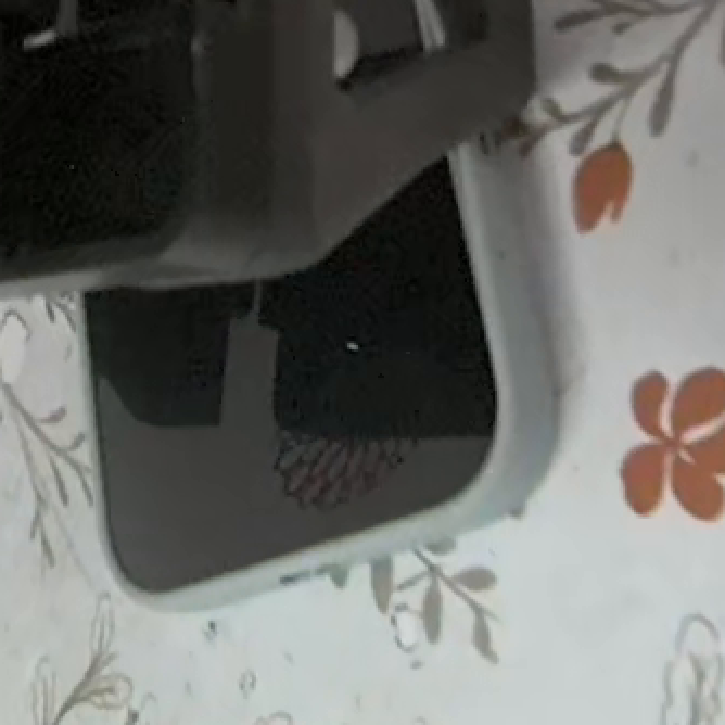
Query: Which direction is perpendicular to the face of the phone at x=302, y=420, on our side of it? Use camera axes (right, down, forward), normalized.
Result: (-0.60, -0.08, -0.79)
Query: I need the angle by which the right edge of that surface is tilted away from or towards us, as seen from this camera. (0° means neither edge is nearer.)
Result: towards by 39°
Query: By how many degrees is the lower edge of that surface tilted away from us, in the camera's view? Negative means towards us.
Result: -4
